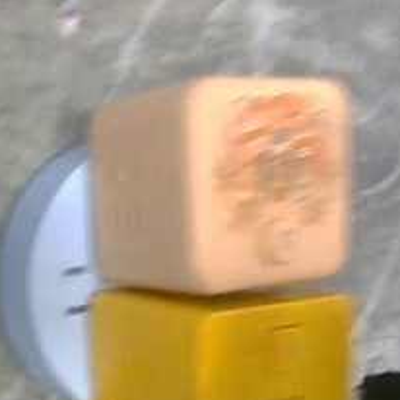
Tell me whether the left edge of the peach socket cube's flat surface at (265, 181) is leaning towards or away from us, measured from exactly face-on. Towards.
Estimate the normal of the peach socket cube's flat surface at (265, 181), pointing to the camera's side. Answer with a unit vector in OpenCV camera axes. x=0.62, y=-0.01, z=-0.78
